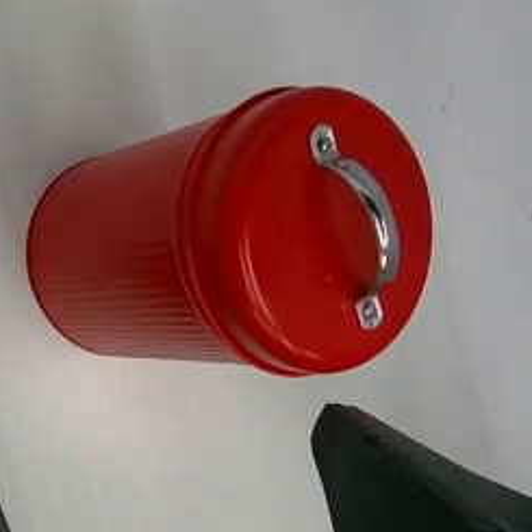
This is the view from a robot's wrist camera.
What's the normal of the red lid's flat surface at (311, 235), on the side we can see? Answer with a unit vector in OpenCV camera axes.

x=0.60, y=-0.06, z=-0.80

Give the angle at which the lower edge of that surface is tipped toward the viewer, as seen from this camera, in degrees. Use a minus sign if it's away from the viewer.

6

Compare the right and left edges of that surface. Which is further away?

Right

